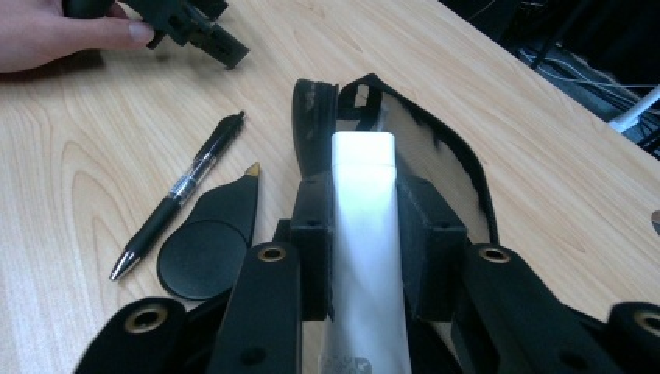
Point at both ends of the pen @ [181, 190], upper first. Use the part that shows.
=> [242, 111] and [113, 280]
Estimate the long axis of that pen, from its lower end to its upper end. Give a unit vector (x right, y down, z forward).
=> [0.30, -0.73, 0.61]
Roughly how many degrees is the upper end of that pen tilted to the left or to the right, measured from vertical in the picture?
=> 37° to the right.
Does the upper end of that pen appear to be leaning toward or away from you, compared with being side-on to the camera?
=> Away from me.
